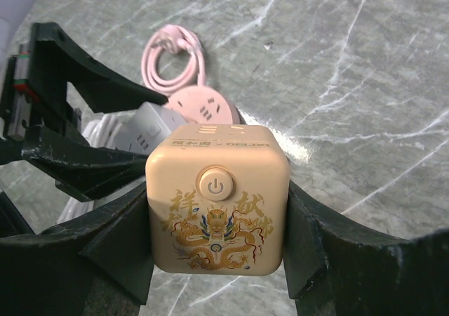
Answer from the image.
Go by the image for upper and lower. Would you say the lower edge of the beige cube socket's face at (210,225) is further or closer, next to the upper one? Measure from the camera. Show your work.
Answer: Normal (right, down, forward): (-0.03, 0.27, -0.96)
Result: Further
